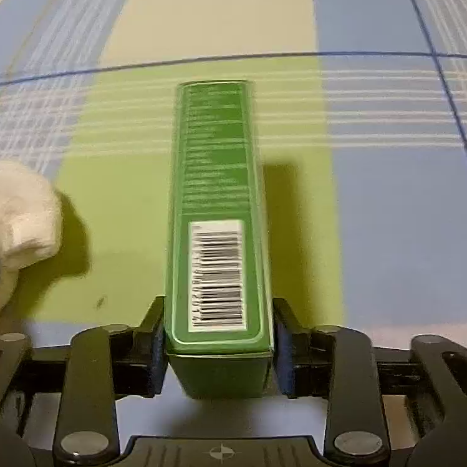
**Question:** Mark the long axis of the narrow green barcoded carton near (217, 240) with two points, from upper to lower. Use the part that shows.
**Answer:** (219, 81) and (216, 398)

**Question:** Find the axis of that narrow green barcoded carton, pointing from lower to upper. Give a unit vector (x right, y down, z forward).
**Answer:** x=-0.01, y=-0.85, z=0.53

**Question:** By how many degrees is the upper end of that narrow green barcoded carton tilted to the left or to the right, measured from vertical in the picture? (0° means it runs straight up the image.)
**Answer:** right by 1°

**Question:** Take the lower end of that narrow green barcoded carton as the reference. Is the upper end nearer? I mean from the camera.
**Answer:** nope

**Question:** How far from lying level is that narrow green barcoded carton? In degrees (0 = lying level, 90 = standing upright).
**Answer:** 2°

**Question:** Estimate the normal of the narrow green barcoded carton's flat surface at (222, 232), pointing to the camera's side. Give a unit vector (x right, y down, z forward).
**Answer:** x=-0.04, y=-0.53, z=-0.85

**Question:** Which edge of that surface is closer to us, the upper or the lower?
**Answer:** lower

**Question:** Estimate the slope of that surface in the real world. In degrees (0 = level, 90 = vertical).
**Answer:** 5°

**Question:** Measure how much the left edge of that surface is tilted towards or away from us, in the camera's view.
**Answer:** away by 4°

